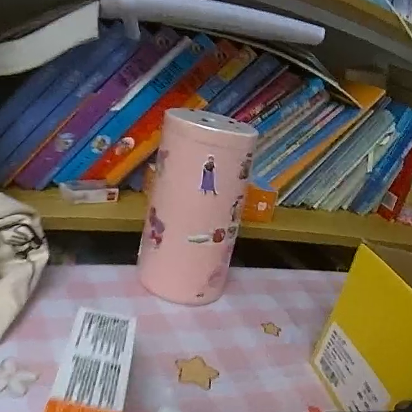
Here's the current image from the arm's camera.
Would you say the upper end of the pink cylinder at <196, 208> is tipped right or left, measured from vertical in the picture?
Right.

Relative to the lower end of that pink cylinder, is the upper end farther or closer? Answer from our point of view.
Closer.

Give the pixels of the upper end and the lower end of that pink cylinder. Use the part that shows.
<209, 112> and <179, 303>

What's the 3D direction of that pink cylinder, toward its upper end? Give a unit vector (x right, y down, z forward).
(0.17, -0.93, -0.33)

